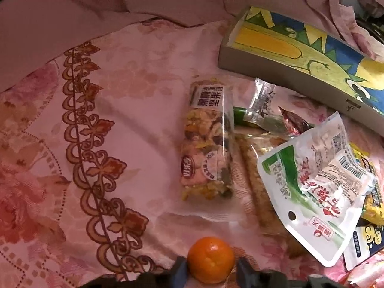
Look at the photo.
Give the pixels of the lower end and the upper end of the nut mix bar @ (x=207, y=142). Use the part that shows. (x=201, y=200) and (x=214, y=84)
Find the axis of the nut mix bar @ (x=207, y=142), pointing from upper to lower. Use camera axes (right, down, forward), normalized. [-0.12, 0.85, -0.52]
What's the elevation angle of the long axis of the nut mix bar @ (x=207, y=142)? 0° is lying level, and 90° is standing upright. 3°
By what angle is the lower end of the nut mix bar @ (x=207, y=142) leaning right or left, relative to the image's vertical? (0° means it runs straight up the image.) 6° left
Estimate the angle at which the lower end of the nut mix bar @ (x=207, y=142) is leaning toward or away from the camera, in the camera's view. 35° toward the camera
